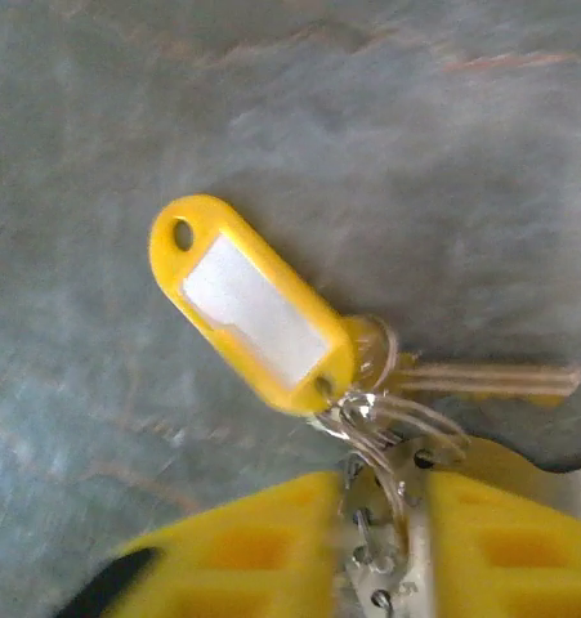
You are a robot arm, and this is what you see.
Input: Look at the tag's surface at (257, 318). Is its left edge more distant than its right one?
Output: Yes.
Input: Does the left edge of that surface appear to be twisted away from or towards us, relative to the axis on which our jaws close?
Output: Away.
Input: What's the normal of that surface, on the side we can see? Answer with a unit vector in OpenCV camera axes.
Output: x=-0.37, y=0.10, z=-0.92
